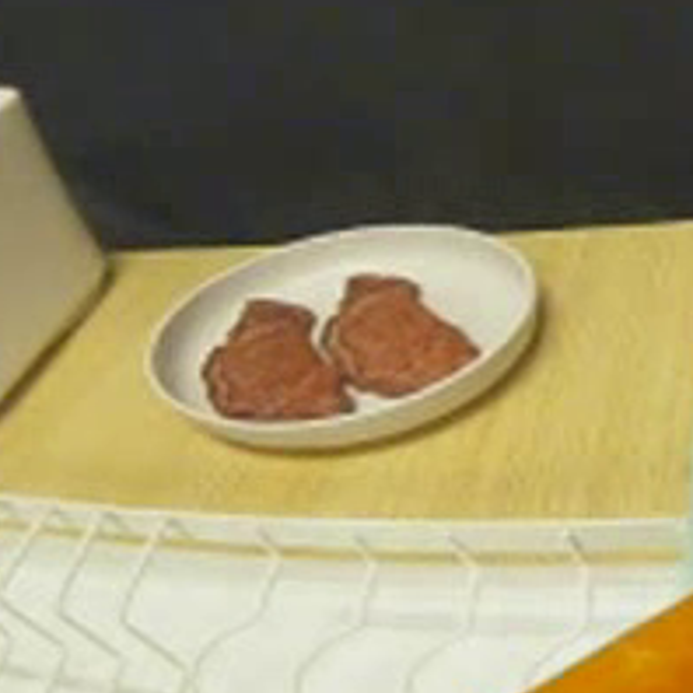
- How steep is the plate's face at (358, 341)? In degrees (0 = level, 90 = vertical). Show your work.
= Normal (right, down, forward): x=-0.28, y=-0.82, z=-0.50
Up: x=-0.29, y=-0.82, z=-0.49
Result: 1°
